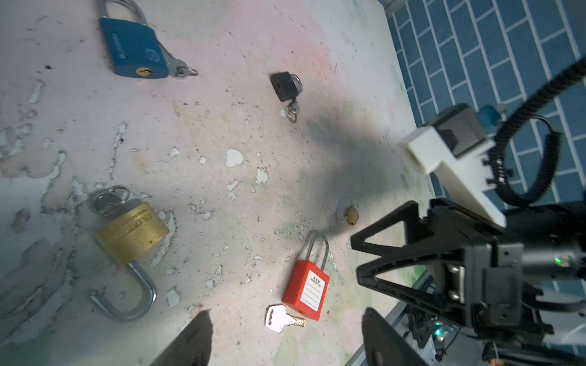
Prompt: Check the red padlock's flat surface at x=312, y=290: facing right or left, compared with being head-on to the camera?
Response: Right.

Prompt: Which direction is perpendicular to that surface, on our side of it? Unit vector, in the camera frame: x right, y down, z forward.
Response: x=0.64, y=-0.26, z=-0.72

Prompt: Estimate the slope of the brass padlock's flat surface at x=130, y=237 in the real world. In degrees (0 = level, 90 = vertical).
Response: 0°.

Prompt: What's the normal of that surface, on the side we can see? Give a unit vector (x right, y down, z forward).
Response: x=0.65, y=-0.26, z=-0.72

